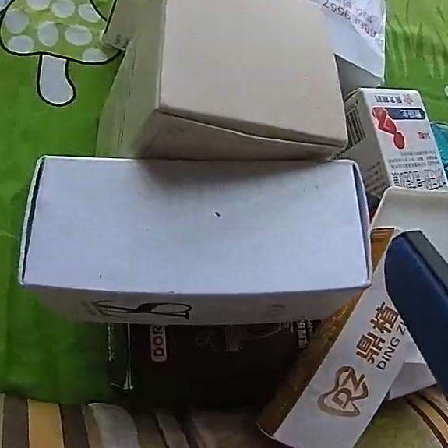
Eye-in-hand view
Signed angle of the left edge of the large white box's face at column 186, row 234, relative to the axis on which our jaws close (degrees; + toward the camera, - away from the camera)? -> -1
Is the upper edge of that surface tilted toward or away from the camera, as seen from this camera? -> away from the camera
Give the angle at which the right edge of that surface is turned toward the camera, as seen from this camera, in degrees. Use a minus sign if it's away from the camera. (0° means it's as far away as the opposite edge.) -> -1
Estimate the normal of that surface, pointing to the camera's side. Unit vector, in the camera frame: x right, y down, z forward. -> x=0.08, y=-0.35, z=-0.93
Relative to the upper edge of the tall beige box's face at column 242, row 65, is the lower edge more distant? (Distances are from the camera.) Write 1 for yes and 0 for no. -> 0
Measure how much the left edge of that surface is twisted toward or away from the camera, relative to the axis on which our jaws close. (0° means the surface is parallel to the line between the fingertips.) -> toward the camera by 18 degrees
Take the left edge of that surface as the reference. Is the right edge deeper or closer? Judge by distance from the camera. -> deeper
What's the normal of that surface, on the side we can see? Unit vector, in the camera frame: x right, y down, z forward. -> x=0.40, y=-0.26, z=-0.88
